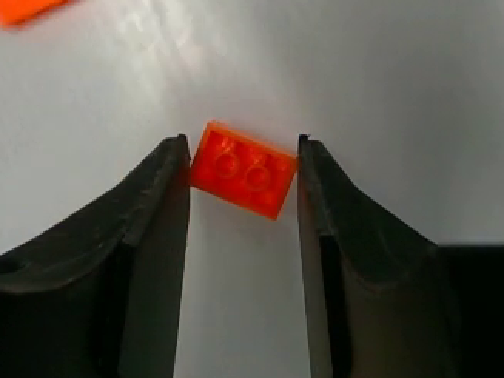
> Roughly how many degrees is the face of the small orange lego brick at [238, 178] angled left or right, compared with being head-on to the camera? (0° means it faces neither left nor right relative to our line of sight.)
left by 2 deg
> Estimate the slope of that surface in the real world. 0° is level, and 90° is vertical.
5 deg
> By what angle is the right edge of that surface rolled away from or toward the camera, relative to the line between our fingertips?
away from the camera by 1 deg
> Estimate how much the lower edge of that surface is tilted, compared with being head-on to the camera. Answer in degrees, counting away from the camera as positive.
8
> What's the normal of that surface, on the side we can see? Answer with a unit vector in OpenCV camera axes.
x=-0.02, y=0.15, z=-0.99
